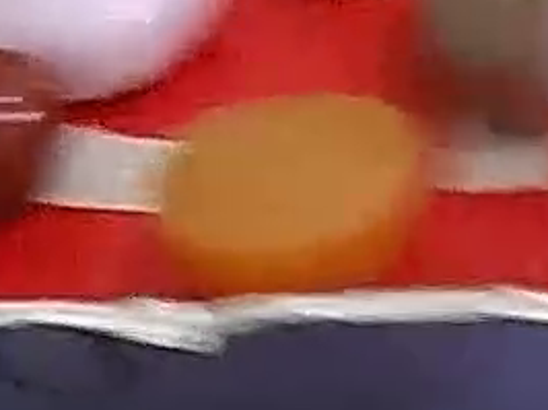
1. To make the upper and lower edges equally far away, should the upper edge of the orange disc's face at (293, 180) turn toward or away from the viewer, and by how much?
Turn it toward the viewer by 52°
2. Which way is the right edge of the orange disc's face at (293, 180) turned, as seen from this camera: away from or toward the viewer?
Toward the viewer
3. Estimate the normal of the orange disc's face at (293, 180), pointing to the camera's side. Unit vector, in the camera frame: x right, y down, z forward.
[-0.20, -0.76, -0.62]
